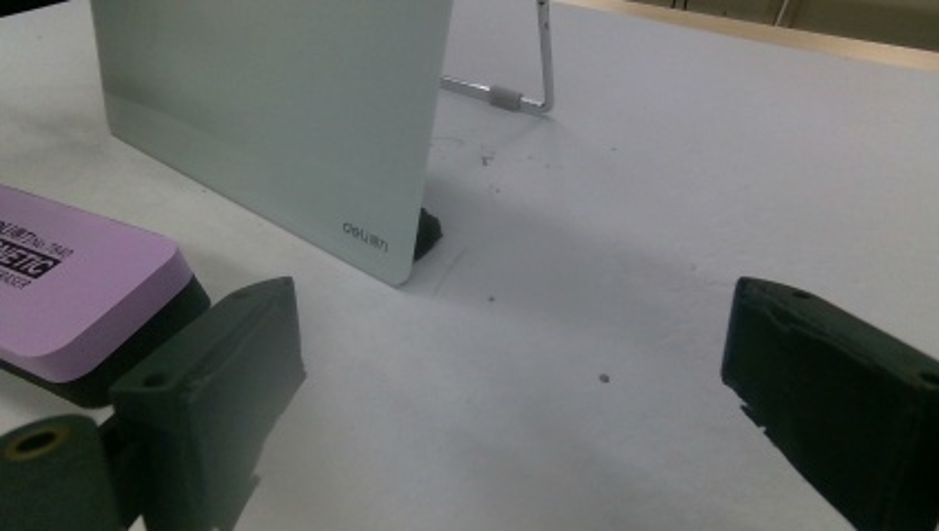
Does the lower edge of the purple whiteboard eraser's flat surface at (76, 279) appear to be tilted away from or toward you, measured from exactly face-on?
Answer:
Toward.
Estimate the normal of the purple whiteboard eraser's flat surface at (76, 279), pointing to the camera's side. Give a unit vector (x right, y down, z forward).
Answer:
x=-0.02, y=-0.71, z=-0.70
